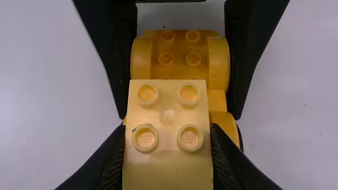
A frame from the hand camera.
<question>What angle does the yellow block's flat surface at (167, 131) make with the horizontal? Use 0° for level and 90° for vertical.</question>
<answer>3 deg.</answer>
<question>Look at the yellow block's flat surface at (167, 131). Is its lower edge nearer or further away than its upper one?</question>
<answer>Nearer.</answer>
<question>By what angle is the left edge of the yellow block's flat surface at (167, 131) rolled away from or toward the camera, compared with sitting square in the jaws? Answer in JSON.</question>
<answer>{"direction": "none", "degrees": 0}</answer>
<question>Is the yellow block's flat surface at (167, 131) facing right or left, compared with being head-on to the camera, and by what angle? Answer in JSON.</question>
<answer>{"direction": "none", "degrees": 0}</answer>
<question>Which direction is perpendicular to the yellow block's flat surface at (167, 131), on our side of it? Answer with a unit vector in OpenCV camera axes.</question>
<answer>(0.00, -0.31, -0.95)</answer>
